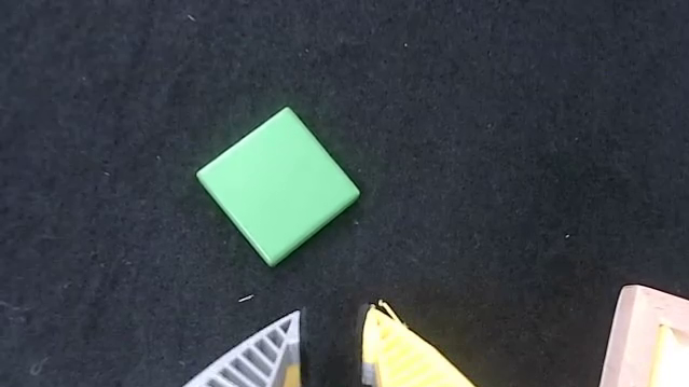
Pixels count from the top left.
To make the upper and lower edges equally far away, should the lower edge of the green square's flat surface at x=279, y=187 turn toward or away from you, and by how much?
Turn it away from me by 15°

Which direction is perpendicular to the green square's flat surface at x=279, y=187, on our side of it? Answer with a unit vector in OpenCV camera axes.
[0.11, -0.24, -0.96]

